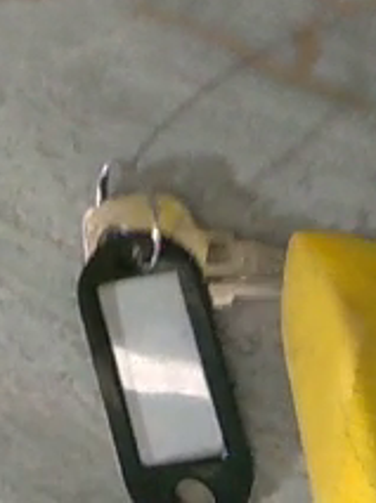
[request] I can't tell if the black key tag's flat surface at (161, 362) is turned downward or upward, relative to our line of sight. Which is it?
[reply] down
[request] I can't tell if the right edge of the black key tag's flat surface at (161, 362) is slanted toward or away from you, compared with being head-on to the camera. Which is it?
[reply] toward
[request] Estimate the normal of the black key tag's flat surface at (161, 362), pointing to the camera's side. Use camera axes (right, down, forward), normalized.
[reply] x=-0.21, y=0.25, z=-0.94
